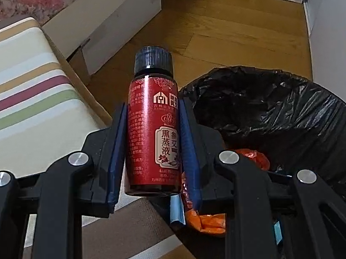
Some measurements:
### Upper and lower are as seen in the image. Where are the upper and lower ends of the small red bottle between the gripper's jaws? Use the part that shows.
(152, 46) and (153, 195)

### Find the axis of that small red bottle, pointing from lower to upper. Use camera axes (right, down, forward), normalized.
x=-0.05, y=-0.92, z=0.39

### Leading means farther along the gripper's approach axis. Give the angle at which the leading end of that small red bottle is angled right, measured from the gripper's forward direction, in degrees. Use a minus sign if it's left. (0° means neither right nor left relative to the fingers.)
0

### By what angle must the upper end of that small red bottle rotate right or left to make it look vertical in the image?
0 degrees.

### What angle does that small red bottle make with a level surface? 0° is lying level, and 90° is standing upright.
9 degrees.

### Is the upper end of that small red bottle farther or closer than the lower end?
Farther.

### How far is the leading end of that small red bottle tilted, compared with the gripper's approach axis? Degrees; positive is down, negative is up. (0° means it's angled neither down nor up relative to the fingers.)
-33

